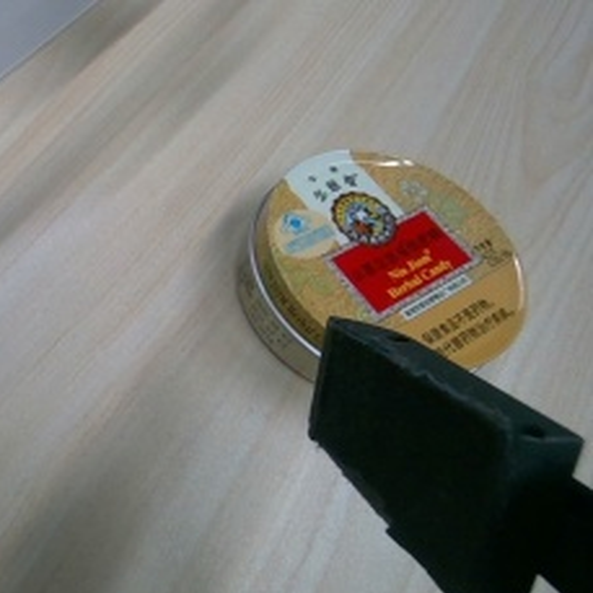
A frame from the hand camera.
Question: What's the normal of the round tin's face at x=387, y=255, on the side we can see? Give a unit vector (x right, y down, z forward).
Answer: (0.43, -0.48, -0.77)

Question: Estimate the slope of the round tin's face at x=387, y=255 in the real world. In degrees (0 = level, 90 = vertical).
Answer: 1 degree

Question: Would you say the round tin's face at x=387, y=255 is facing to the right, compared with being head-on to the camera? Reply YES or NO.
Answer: YES

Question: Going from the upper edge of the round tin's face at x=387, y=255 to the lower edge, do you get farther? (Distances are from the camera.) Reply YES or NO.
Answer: NO

